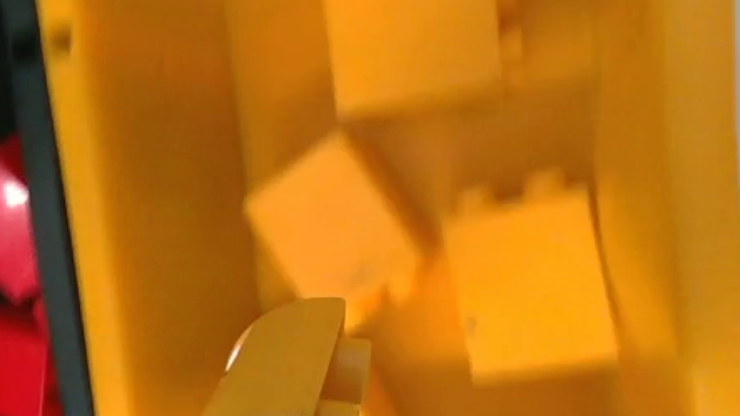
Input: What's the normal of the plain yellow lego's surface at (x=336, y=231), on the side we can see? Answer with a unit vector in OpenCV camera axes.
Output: x=-0.21, y=0.00, z=-0.98
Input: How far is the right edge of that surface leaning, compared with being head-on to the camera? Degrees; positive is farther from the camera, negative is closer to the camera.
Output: -15
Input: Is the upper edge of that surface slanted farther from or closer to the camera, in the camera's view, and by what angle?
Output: 2 degrees closer.
